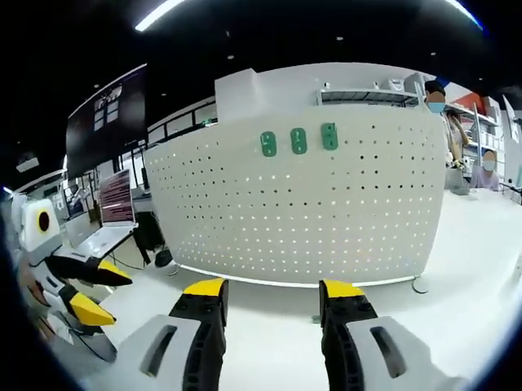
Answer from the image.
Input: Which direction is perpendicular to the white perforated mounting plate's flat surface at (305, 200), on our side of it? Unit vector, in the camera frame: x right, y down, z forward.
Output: (-0.32, 0.28, -0.91)
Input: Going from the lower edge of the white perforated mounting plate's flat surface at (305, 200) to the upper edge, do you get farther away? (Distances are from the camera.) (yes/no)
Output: no
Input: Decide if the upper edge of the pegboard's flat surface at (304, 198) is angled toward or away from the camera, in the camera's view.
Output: toward
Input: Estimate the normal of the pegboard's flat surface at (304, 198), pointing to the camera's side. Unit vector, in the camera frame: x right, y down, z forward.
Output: (-0.32, 0.28, -0.91)
